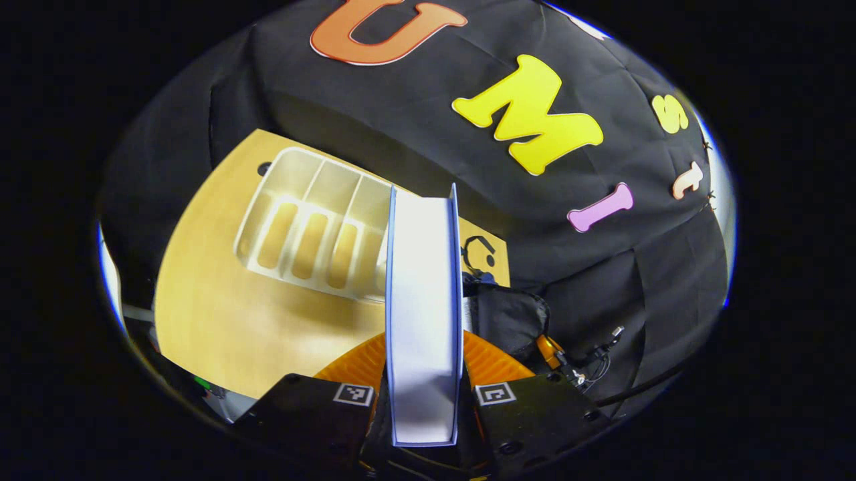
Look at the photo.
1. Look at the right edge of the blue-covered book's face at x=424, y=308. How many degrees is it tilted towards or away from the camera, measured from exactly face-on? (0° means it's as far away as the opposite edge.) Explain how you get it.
Normal (right, down, forward): x=0.02, y=-0.32, z=-0.95
Result: 0°
